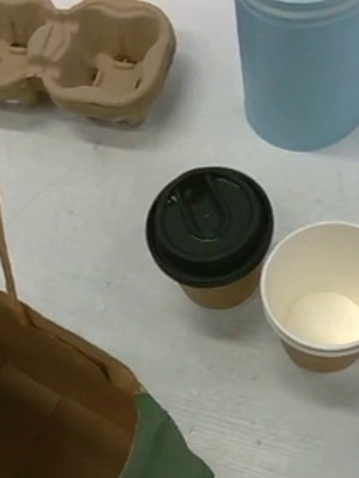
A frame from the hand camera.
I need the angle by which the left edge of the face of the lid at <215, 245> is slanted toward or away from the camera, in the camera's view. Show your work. Normal (right, down, forward): [-0.17, -0.51, -0.84]
Result: away by 8 deg
